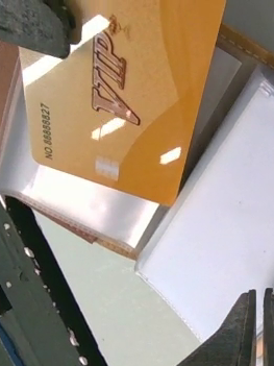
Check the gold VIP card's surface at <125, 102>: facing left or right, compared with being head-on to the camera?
Left

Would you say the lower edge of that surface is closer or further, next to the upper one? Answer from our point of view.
Further

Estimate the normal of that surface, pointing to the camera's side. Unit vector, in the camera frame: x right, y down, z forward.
x=-0.38, y=0.58, z=-0.72

